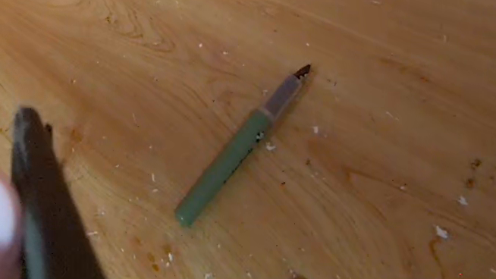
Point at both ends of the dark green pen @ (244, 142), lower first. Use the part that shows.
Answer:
(178, 221) and (308, 64)
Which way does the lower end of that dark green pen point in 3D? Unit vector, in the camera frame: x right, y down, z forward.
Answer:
(-0.67, 0.73, -0.17)
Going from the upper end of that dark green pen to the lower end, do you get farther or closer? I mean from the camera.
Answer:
Closer
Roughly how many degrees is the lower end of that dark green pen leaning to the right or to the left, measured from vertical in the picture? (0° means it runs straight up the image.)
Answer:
40 degrees left
